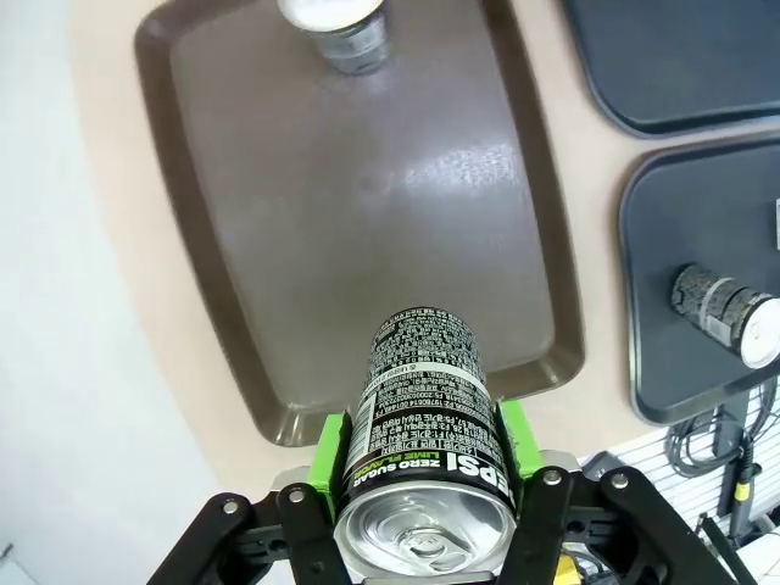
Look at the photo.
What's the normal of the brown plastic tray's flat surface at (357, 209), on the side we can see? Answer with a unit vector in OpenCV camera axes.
x=-0.03, y=0.29, z=-0.96
